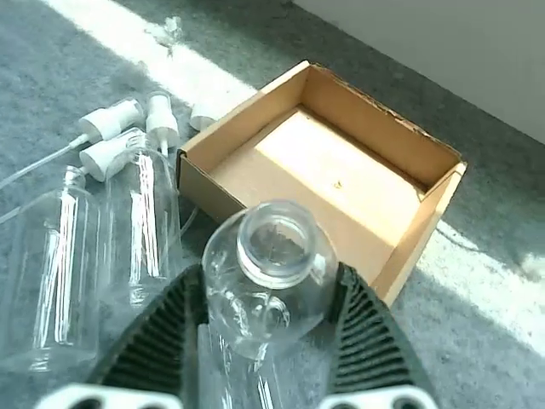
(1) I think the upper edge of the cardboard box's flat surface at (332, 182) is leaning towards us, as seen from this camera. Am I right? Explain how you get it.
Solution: Normal (right, down, forward): x=0.21, y=-0.52, z=-0.83
Result: No.
